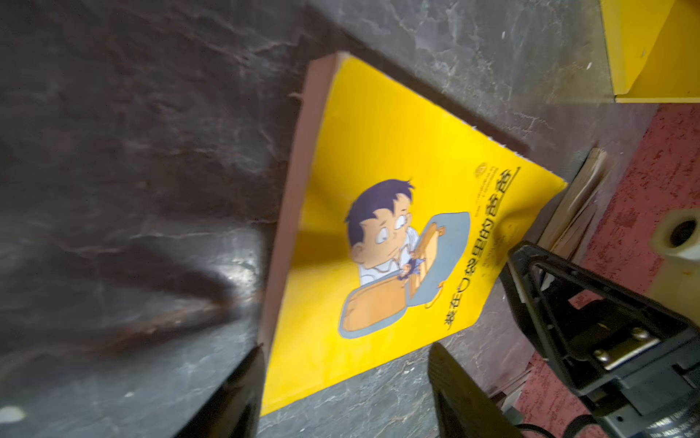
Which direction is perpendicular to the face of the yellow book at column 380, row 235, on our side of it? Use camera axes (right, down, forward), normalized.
(0.54, 0.39, -0.75)
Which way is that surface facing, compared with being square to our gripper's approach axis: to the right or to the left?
To the right.
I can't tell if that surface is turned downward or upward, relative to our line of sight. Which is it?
Downward.
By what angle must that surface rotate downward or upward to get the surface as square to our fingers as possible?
0°.
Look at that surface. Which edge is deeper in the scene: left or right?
The right edge.
